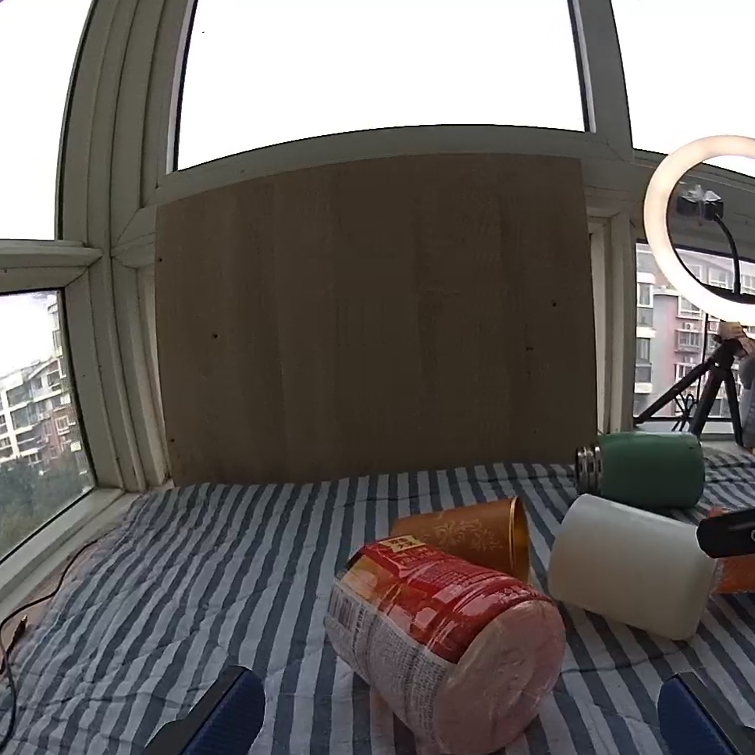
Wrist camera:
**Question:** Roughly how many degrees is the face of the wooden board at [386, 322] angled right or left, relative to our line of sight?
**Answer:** Left by 5°.

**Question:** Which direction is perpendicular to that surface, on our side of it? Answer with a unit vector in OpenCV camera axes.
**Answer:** (-0.09, 0.02, -1.00)

